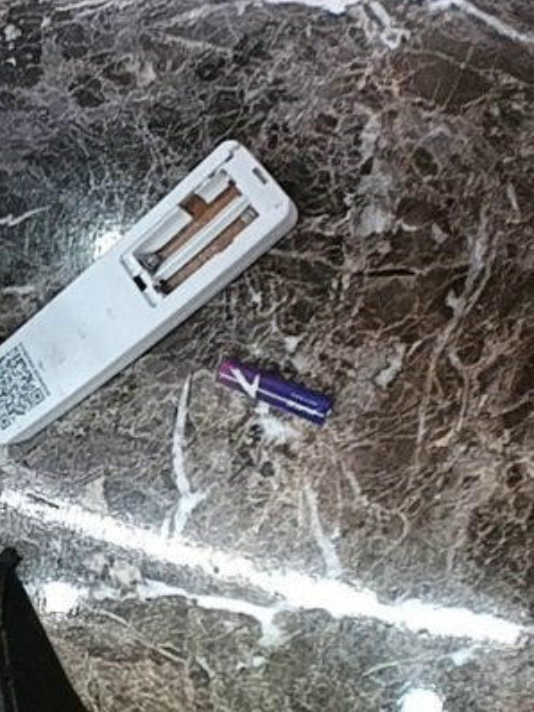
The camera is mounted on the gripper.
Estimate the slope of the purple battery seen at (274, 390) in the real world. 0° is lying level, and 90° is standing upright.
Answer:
1°
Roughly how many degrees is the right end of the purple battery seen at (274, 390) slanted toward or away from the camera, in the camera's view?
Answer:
Toward by 8°
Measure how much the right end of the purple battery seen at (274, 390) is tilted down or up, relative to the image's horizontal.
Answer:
Down by 22°
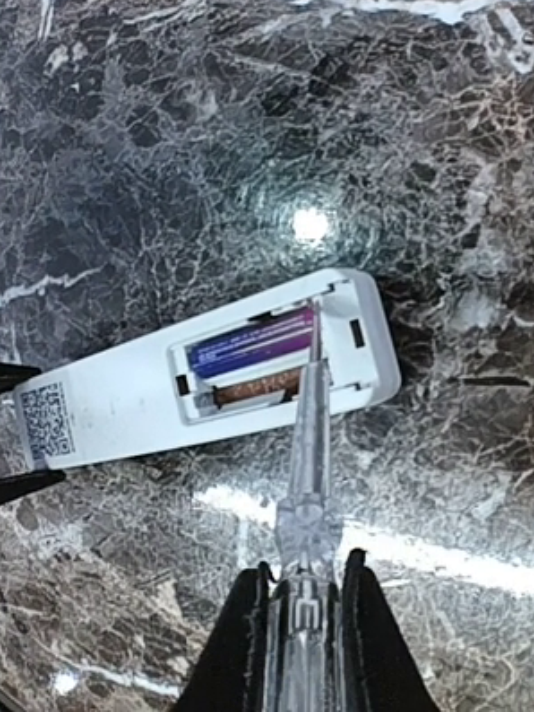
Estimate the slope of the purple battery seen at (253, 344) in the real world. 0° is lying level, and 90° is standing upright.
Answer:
1°
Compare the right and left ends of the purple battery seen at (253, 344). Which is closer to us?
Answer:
Right
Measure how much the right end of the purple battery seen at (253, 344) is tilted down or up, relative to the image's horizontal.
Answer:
Up by 18°
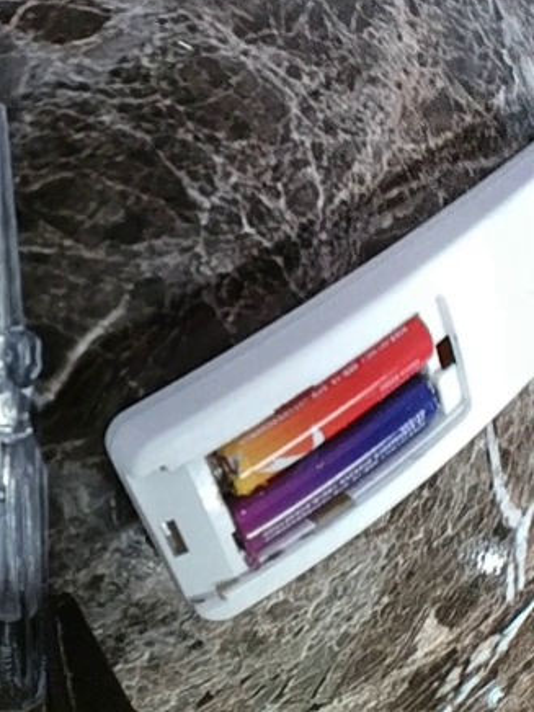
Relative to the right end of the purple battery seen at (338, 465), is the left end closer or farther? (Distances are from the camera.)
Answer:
Closer
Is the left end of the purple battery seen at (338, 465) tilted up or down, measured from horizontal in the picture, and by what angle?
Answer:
Down by 37°
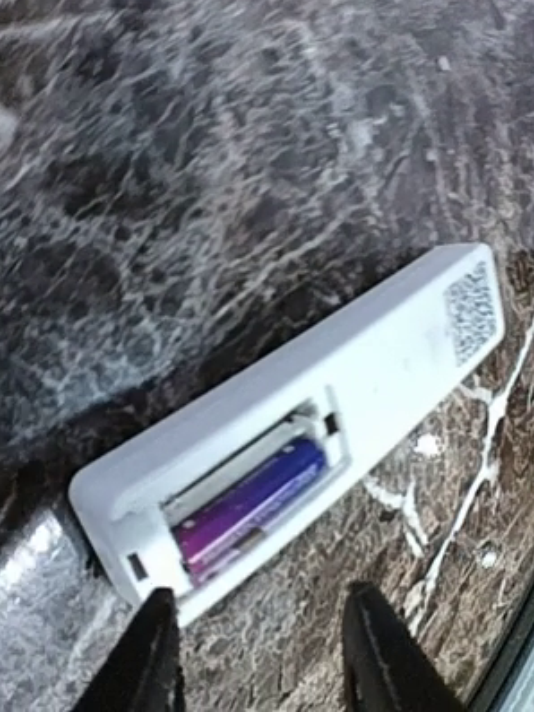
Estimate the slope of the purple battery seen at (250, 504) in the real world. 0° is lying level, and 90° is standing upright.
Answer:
1°
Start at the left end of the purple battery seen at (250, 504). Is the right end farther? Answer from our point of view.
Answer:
Yes
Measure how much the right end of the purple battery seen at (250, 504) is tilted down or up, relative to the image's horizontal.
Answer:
Up by 38°
